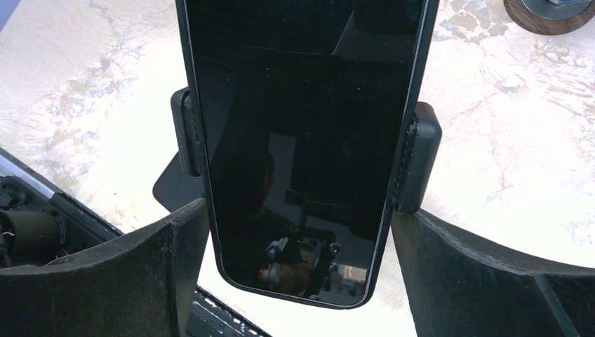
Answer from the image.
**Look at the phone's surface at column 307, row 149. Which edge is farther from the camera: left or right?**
Left

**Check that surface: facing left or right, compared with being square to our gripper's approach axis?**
Left

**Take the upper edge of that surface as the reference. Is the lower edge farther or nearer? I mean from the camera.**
Farther

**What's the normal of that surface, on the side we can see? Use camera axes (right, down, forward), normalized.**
x=-0.20, y=0.47, z=-0.86

